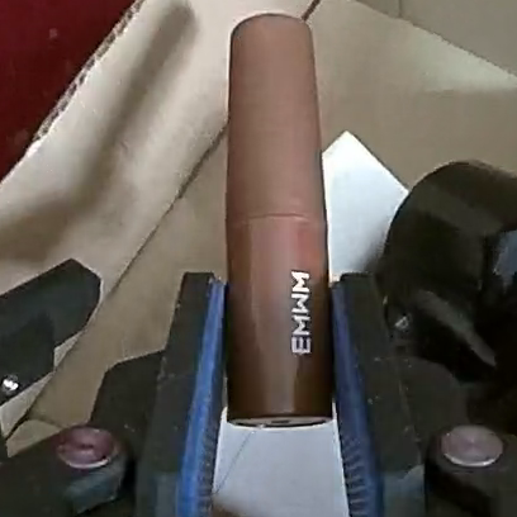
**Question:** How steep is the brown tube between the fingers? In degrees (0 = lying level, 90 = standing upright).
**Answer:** 4 deg

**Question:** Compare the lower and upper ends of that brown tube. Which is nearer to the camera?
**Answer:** The lower end

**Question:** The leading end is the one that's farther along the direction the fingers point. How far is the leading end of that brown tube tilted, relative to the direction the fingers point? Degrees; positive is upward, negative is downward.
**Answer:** 43

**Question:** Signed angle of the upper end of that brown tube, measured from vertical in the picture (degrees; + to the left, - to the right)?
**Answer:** 2

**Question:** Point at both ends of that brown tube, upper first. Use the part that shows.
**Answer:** (x=270, y=14) and (x=286, y=426)

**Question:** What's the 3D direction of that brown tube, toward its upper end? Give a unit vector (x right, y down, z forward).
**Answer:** (-0.02, -0.93, 0.35)

